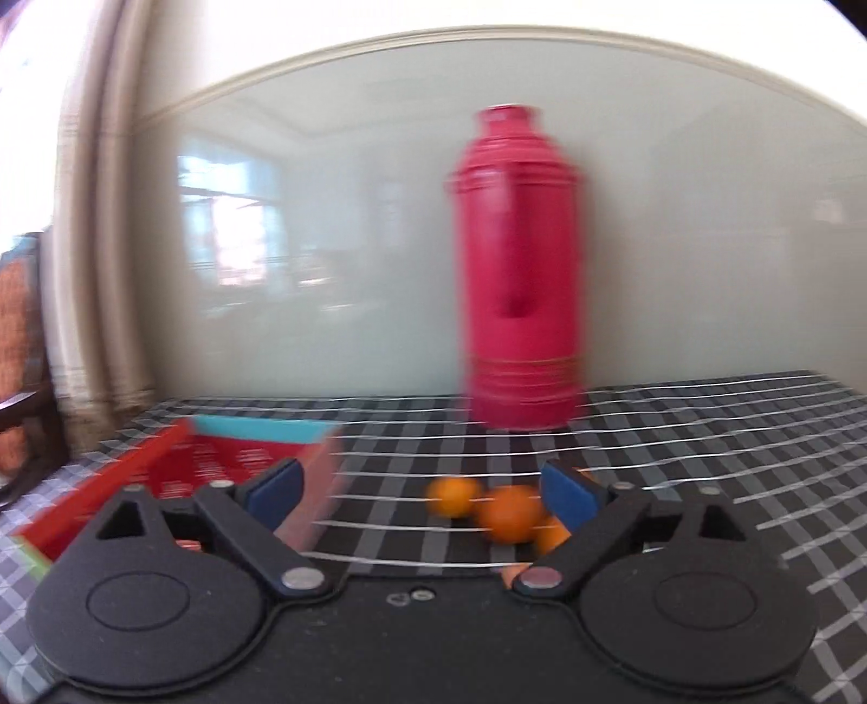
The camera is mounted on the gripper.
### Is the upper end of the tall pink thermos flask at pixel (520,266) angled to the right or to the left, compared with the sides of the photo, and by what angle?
2 degrees left

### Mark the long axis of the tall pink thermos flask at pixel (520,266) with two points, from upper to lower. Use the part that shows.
(508,104) and (522,431)

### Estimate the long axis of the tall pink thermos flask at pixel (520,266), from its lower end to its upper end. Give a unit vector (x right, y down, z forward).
(-0.07, -0.96, -0.26)

